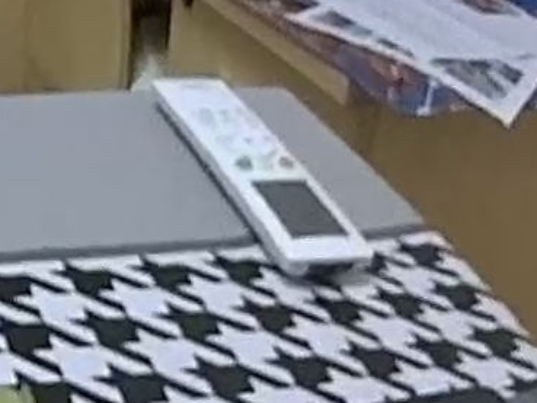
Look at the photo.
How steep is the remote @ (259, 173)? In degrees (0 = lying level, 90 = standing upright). 0 degrees.
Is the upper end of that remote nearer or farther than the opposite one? Farther.
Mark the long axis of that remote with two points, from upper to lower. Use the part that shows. (163, 70) and (349, 281)
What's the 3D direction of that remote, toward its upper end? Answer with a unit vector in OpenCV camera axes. (-0.45, -0.51, 0.73)
